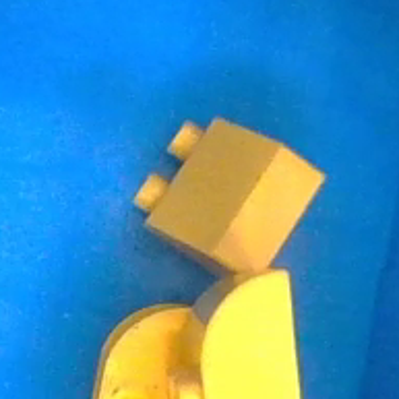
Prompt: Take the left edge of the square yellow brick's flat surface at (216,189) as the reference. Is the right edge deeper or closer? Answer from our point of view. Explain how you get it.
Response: Normal (right, down, forward): (-0.53, -0.45, -0.72)
Result: Closer.

